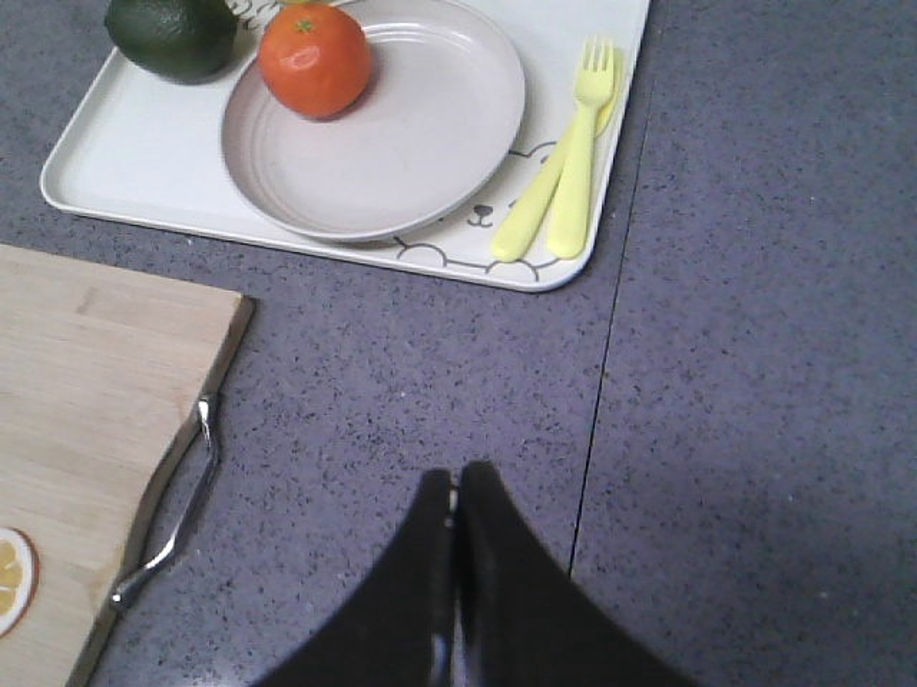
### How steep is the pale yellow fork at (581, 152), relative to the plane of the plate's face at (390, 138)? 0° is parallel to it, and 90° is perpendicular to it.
1 degree

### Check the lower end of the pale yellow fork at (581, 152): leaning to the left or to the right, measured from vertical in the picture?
left

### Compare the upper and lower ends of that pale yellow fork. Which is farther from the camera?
upper

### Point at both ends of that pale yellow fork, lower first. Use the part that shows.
(563, 258) and (601, 37)

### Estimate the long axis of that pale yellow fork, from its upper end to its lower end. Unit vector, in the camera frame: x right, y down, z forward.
[-0.20, 0.91, -0.36]

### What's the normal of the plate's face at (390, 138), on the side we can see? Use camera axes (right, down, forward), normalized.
[-0.14, -0.41, -0.90]

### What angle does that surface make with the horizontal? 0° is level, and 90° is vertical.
1 degree

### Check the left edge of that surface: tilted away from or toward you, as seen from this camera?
away

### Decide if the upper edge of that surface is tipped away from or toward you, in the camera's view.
away

